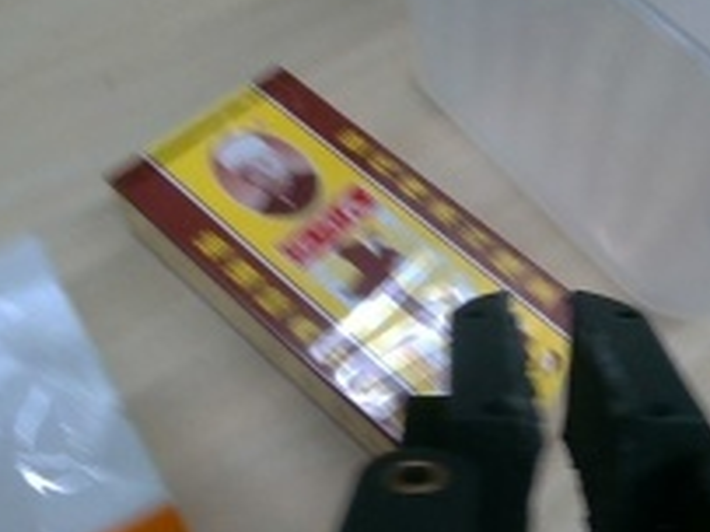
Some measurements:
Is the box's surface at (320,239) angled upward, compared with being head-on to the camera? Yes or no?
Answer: Yes
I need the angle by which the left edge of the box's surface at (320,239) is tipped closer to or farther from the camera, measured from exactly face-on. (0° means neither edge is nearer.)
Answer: Farther by 4°
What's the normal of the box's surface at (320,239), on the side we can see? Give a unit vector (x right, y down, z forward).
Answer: (-0.02, -0.49, -0.87)
